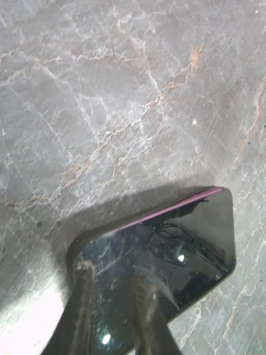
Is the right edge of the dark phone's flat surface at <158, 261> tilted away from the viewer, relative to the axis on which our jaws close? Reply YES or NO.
YES
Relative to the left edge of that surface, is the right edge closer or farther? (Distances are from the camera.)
Farther
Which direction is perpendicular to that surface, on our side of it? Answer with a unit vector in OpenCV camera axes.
[0.56, 0.02, -0.82]
